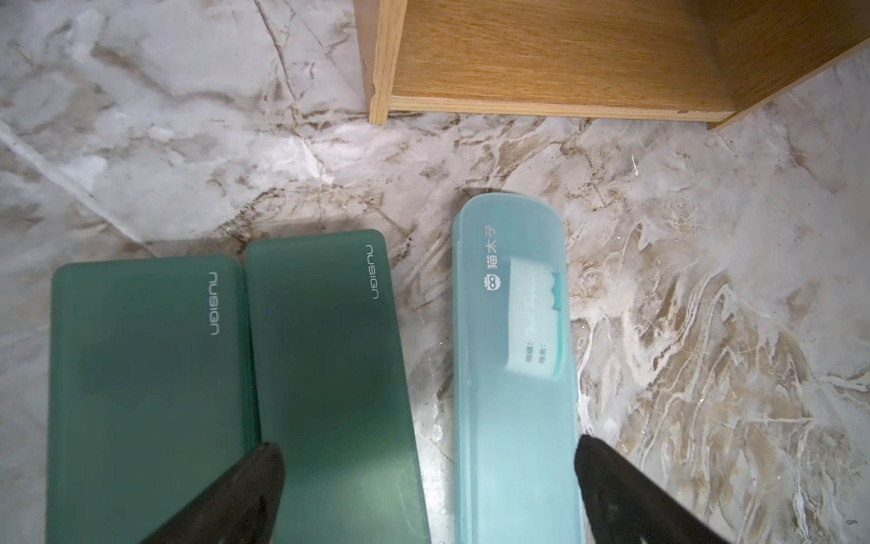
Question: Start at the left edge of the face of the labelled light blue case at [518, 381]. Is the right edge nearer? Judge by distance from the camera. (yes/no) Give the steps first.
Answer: Normal (right, down, forward): x=0.27, y=-0.17, z=-0.95
Result: no

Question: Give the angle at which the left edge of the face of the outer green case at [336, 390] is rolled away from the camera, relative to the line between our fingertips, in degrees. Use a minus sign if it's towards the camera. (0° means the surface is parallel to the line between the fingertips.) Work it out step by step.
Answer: Normal (right, down, forward): x=0.27, y=-0.19, z=-0.94
Line between the fingertips: x=1.00, y=0.00, z=0.01
Result: -15

